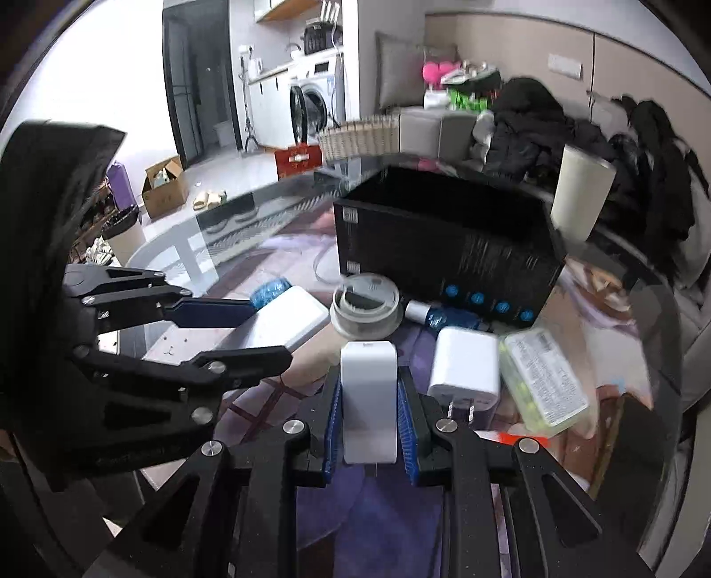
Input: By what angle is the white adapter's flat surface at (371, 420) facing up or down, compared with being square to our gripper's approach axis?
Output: 5° up
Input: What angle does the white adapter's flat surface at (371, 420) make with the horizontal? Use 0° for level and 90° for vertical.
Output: 54°
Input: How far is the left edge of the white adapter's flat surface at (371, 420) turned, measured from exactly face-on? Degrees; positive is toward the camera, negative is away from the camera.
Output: -4
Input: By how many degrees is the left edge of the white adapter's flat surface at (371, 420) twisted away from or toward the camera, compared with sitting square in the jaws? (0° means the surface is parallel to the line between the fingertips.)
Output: 4° away from the camera
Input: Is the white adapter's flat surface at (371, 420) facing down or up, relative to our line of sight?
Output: Down
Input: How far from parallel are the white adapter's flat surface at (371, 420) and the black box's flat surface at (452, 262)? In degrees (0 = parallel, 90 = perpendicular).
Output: 41°
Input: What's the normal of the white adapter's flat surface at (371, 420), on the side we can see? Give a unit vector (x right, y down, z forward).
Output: [-0.12, 0.10, -0.99]
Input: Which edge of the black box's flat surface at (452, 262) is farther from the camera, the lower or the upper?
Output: The lower edge
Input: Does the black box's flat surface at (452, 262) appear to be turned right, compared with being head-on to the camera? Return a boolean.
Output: False
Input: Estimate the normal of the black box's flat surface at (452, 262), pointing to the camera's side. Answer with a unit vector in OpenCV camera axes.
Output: [-0.45, 0.61, -0.65]
